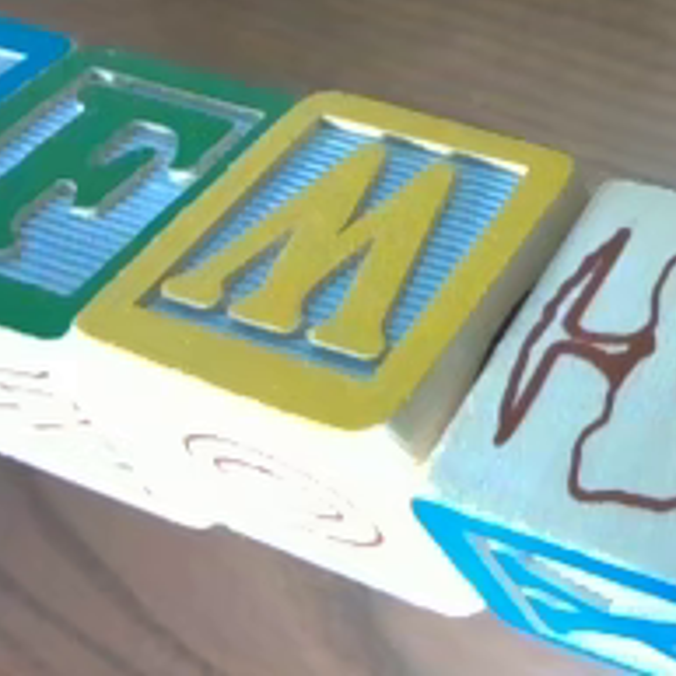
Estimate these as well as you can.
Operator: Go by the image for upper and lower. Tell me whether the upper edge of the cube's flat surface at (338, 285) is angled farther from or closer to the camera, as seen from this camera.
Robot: farther
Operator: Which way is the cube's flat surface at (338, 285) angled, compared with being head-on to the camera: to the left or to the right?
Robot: left
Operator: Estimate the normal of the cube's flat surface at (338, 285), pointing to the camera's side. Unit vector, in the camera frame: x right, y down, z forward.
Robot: (-0.37, -0.60, -0.71)
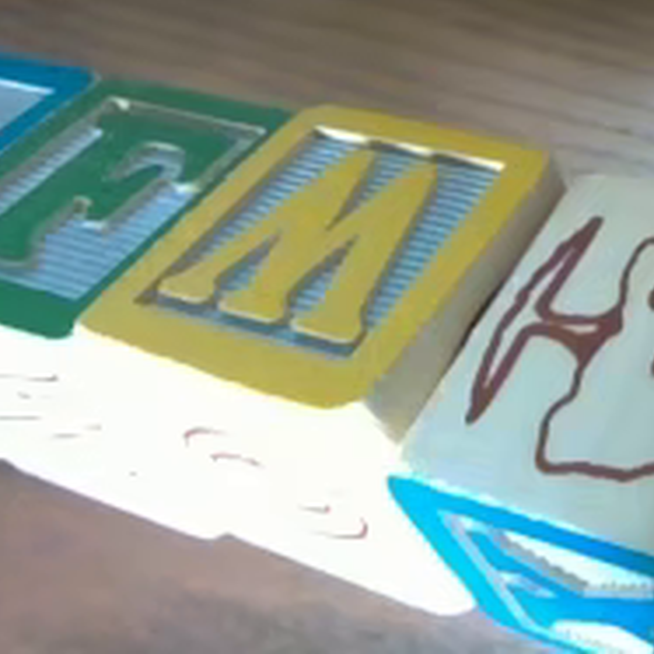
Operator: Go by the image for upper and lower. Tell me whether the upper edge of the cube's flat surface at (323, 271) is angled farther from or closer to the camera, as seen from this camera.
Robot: farther
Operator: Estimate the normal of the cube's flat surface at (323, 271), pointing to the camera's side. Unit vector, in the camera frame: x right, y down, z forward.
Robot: (-0.41, -0.65, -0.65)
